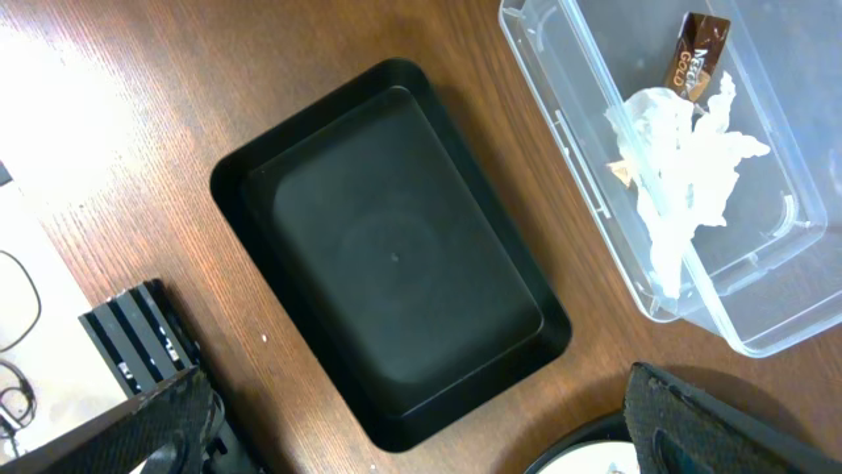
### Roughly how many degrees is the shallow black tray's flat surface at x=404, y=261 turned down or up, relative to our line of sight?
Down by 7°.

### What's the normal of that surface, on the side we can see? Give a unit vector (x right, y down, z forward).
[0.06, 0.06, -1.00]

